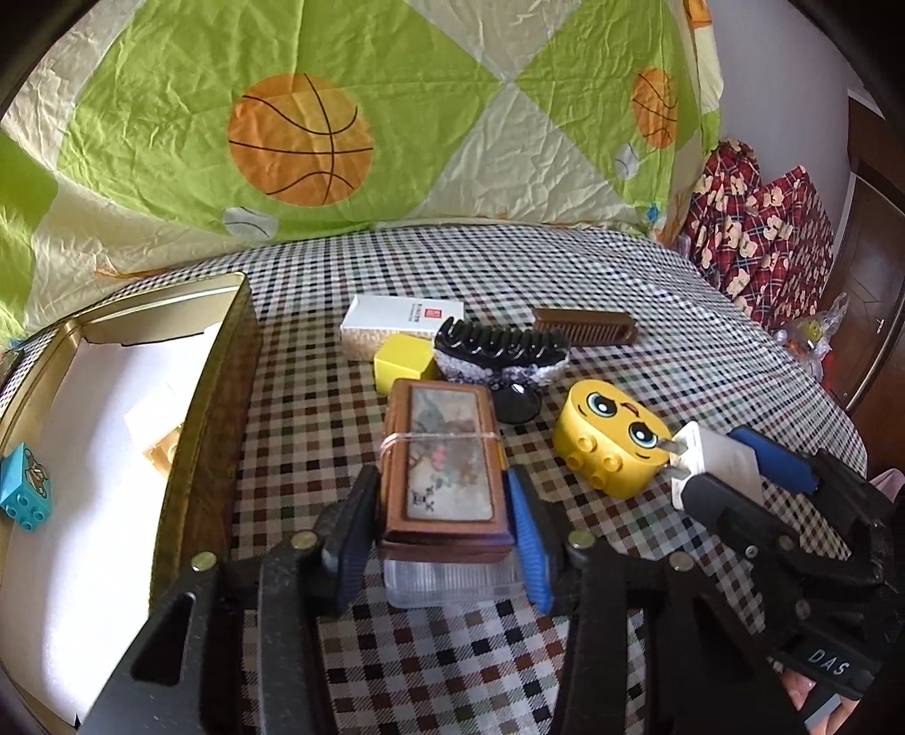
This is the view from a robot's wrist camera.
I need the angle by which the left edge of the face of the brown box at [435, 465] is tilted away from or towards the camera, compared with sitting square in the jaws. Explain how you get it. Normal (right, down, forward): [0.14, -0.77, -0.63]
Line between the fingertips: [1.00, 0.01, 0.04]
Result: towards the camera by 6°
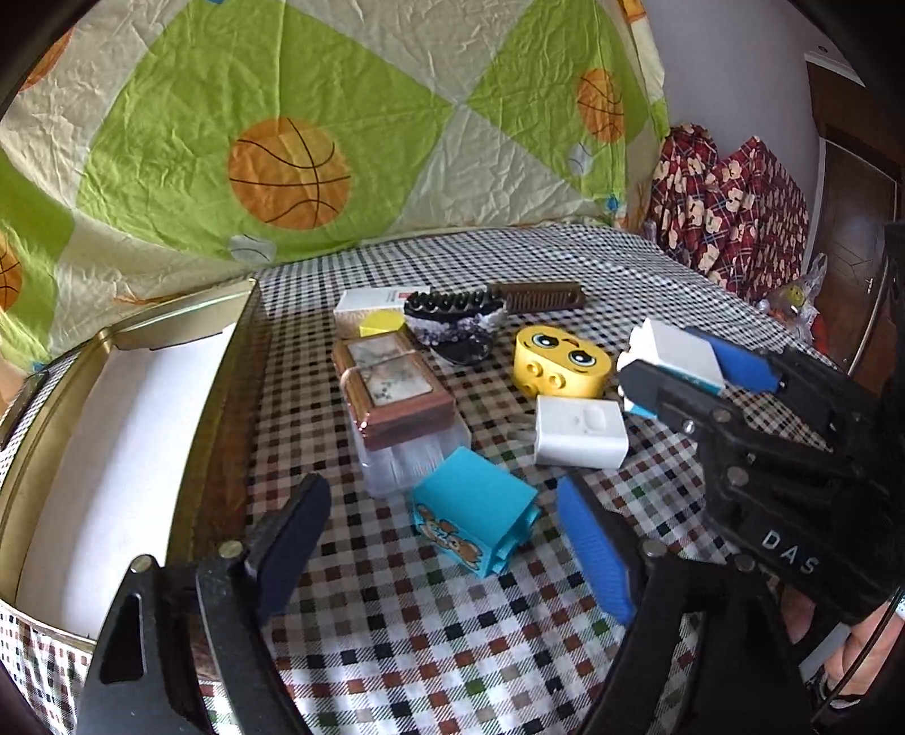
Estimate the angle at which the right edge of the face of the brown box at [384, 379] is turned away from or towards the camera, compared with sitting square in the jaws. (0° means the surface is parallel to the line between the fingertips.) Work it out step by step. Normal (right, down, forward): [0.01, -0.83, -0.55]
Line between the fingertips: [1.00, 0.01, 0.04]
Result: towards the camera by 1°
